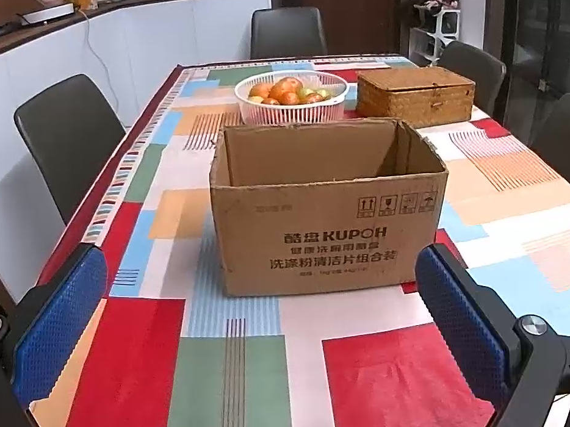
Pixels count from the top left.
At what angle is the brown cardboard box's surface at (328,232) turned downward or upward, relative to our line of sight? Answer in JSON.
{"direction": "down", "degrees": 40}
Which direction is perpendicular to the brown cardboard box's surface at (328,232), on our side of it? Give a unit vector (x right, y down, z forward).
(0.04, 0.60, -0.80)
